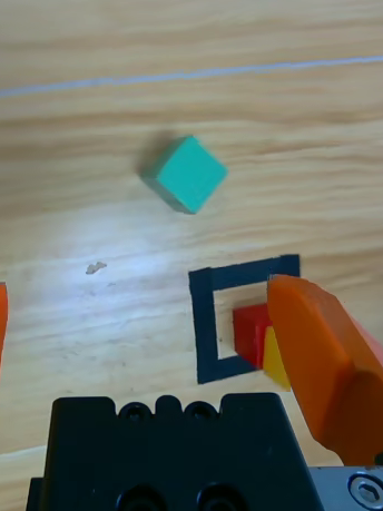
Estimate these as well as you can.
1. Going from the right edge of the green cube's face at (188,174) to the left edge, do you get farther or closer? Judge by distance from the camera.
closer
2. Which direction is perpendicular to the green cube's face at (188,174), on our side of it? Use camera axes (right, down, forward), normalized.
[0.35, 0.15, -0.93]
